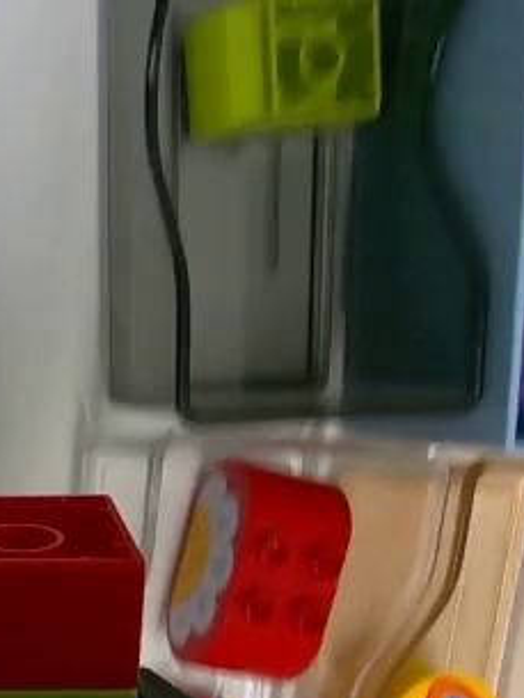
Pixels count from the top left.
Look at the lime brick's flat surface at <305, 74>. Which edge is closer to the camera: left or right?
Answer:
The left edge.
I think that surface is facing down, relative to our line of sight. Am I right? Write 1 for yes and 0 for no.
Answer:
0
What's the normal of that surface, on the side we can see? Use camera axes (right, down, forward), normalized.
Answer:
x=0.39, y=-0.07, z=-0.92
